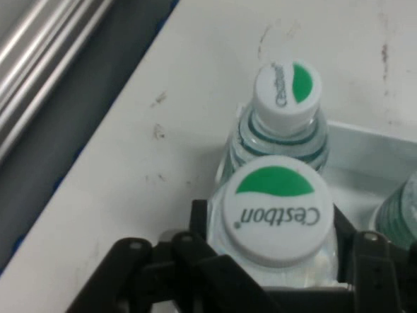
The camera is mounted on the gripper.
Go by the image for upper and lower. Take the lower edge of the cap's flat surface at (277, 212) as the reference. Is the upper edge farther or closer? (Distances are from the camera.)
farther

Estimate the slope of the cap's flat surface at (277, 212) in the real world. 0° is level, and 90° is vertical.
15°

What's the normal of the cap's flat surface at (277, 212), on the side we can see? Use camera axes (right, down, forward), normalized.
x=-0.11, y=-0.58, z=-0.81

